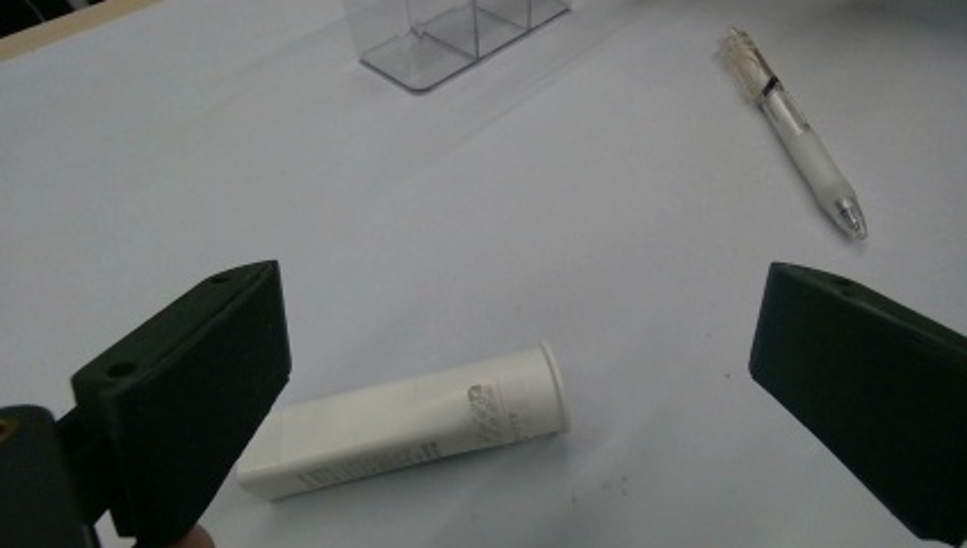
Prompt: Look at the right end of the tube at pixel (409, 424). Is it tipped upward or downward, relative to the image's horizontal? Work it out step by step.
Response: Ends: right (563, 386); left (234, 467)
Result: upward

